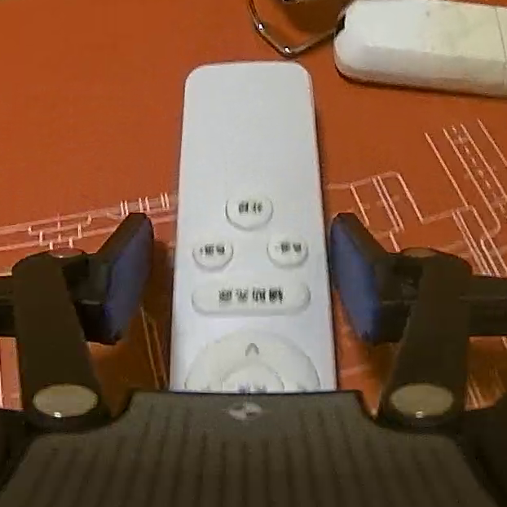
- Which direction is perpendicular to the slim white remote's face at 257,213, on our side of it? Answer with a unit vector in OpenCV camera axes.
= [-0.03, -0.46, -0.89]
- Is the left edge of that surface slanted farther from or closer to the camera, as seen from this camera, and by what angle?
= 1 deg farther from the camera.
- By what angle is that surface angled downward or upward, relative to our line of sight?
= 31 deg upward.
